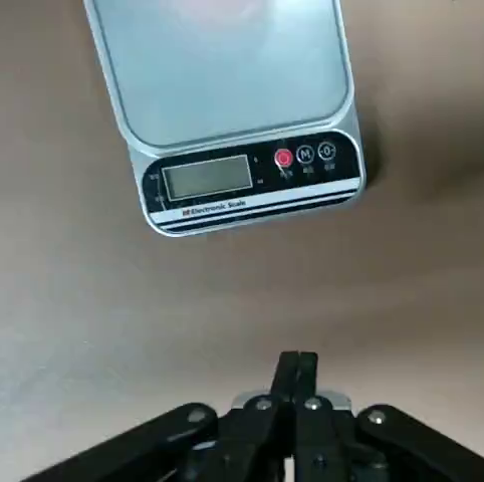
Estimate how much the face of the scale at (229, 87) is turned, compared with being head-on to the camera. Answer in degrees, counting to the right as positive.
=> -5
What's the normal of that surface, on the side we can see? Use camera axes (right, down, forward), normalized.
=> [-0.06, 0.12, -0.99]
